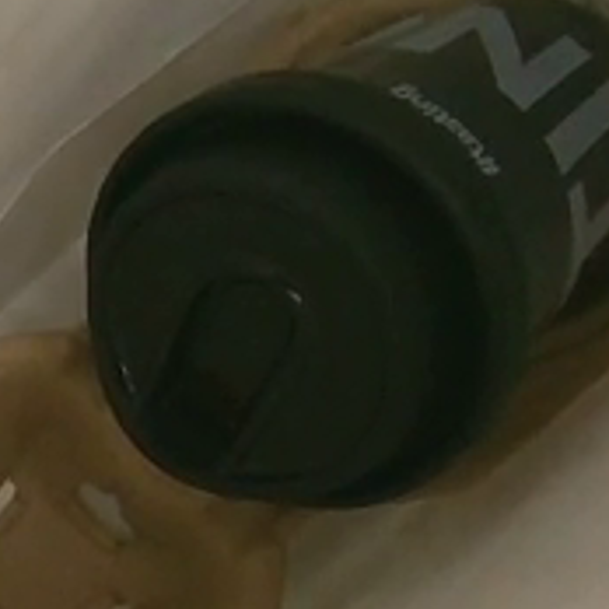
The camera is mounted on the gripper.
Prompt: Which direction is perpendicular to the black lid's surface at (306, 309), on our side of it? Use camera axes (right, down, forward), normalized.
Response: (-0.33, 0.34, -0.88)

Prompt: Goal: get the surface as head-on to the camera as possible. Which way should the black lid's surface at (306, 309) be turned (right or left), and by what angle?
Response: Turn it right by 20 deg.

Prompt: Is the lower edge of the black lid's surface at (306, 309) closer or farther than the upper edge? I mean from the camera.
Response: Farther.

